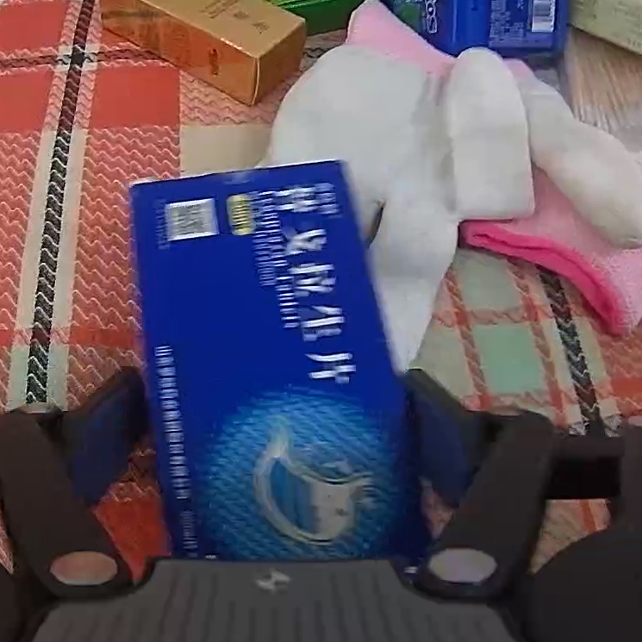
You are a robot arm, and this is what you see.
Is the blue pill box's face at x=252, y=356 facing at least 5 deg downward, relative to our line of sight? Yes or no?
No
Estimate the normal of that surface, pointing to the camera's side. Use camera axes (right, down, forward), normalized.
[0.11, -0.34, -0.94]
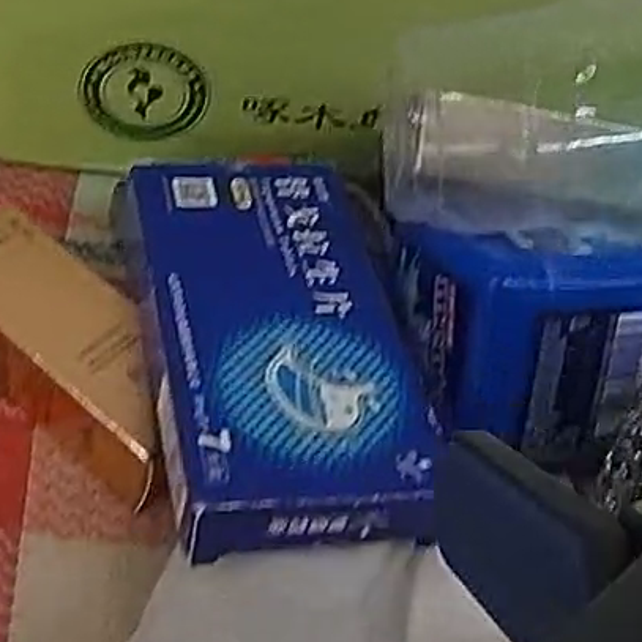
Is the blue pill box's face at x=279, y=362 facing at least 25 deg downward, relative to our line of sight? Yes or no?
No
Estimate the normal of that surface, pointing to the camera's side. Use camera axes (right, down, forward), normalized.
[0.20, -0.70, -0.69]
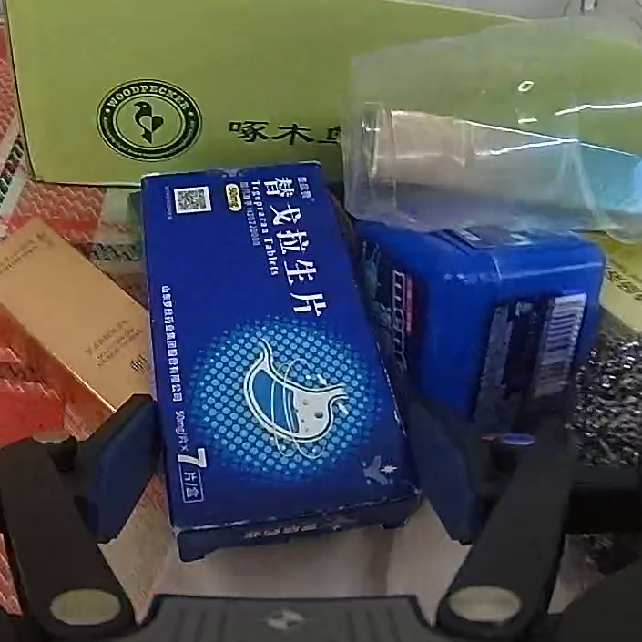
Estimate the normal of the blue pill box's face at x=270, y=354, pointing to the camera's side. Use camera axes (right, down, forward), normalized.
[0.13, -0.62, -0.78]
